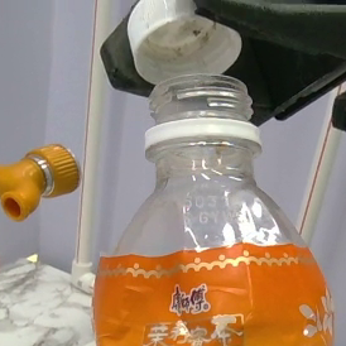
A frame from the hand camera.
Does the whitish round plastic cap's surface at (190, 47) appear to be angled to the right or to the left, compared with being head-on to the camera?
Right
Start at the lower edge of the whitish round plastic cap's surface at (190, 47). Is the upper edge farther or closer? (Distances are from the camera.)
Closer
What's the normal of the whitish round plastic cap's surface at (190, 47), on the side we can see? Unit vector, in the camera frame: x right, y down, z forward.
x=0.26, y=0.90, z=-0.36
